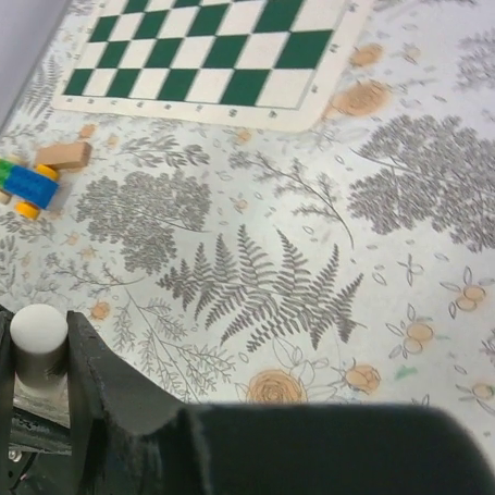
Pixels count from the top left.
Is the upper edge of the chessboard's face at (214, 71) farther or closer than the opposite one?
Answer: farther
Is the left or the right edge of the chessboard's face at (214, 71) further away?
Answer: left
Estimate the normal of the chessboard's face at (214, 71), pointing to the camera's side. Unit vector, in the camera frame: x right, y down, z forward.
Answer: (-0.31, -0.33, -0.89)
